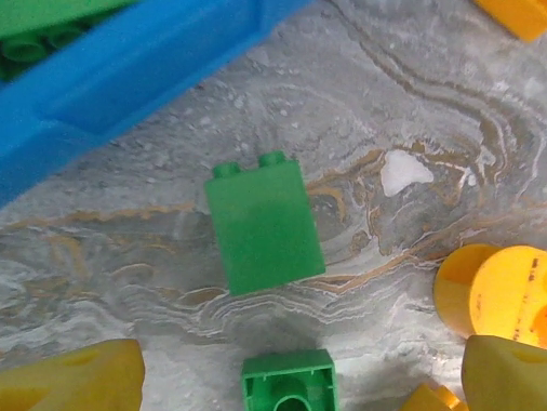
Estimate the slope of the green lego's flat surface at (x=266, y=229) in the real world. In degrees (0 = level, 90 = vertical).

2°

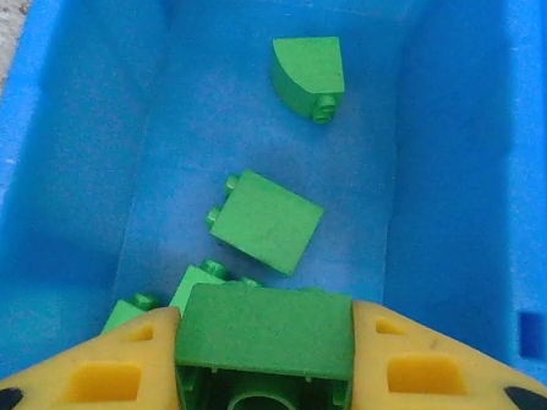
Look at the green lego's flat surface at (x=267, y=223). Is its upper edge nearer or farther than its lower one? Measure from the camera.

Farther

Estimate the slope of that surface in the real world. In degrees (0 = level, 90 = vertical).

4°

